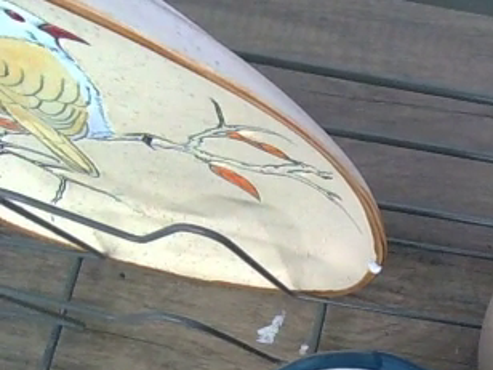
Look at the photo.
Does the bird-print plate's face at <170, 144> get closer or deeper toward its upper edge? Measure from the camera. Closer
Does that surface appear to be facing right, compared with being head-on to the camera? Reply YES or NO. NO
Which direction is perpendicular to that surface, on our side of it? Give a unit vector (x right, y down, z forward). (-0.34, 0.86, -0.38)
